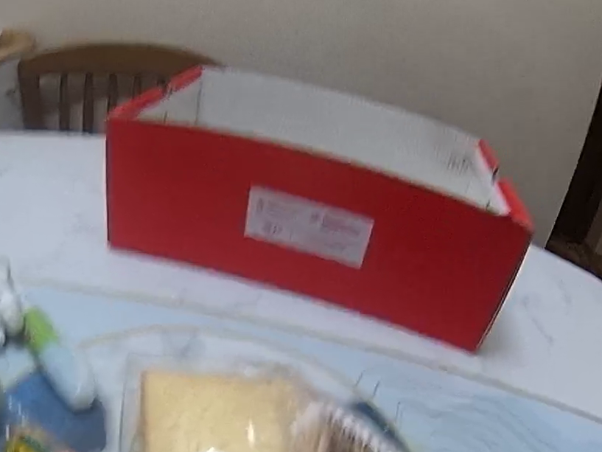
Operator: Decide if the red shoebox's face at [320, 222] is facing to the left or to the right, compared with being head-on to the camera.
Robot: Left
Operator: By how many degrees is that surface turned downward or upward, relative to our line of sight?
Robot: 26° down
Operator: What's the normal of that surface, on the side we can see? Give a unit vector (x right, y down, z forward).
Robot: [-0.17, 0.45, -0.88]
